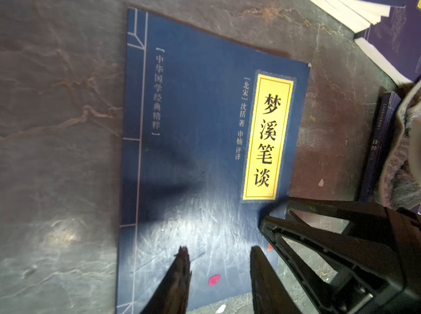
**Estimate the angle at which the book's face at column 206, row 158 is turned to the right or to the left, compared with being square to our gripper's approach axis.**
25 deg to the right

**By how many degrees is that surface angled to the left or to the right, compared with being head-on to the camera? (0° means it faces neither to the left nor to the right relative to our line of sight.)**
19 deg to the right

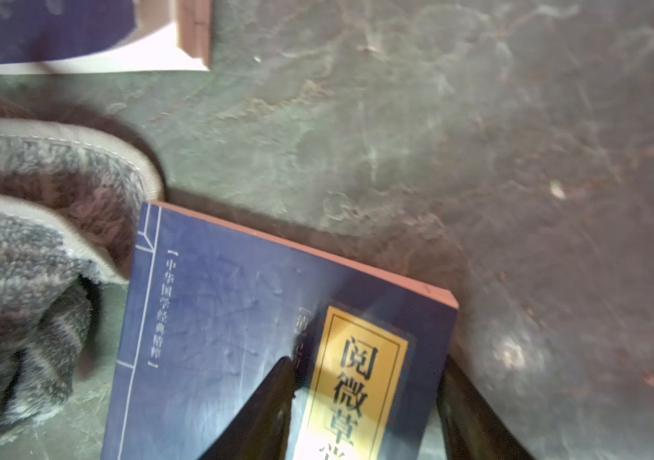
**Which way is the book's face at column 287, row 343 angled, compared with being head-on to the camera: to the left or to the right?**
to the left

